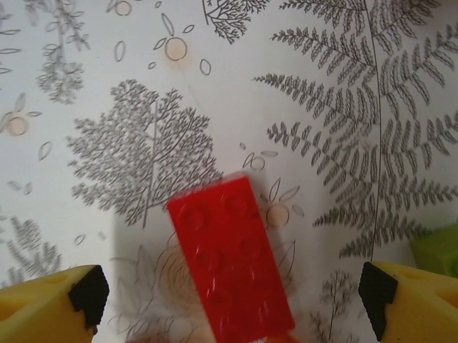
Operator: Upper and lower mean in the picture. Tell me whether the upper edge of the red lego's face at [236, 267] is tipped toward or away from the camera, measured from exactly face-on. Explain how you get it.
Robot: Normal (right, down, forward): (0.07, 0.14, -0.99)
Result: toward
